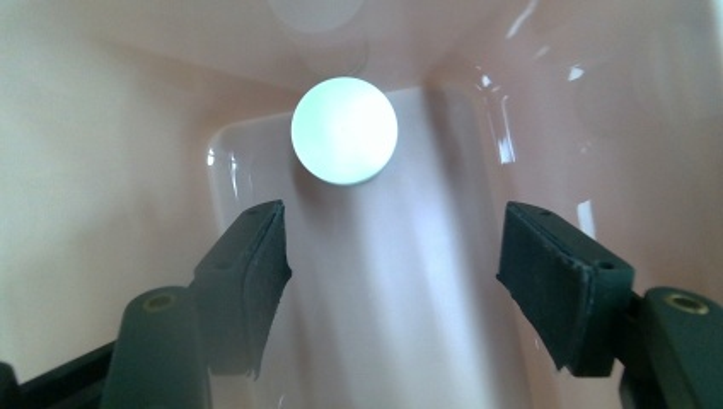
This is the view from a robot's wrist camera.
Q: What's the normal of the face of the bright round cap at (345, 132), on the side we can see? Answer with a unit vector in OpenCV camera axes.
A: [-0.03, 0.01, -1.00]
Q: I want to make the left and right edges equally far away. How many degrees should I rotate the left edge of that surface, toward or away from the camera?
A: Turn it 4° toward the camera.
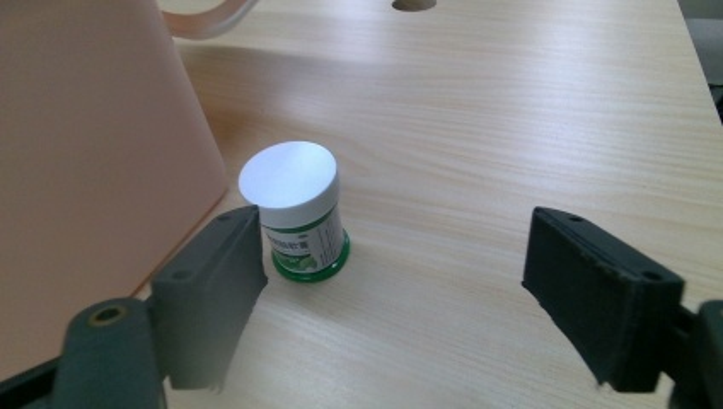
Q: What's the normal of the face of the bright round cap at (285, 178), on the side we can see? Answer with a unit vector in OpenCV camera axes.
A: [-0.09, -0.68, -0.72]
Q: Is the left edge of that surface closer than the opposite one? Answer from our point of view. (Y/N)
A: N
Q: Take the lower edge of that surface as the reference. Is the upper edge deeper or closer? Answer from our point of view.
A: Deeper.
